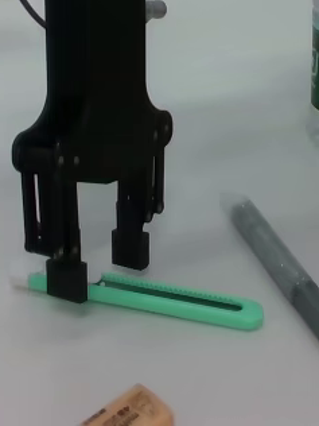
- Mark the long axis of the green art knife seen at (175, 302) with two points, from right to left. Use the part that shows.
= (263, 319) and (88, 284)
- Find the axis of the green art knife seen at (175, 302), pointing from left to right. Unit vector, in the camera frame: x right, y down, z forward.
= [0.94, 0.16, -0.29]
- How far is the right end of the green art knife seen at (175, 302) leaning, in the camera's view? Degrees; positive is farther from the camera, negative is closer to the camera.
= -15
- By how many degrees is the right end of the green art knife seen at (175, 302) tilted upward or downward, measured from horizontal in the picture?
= down by 11°
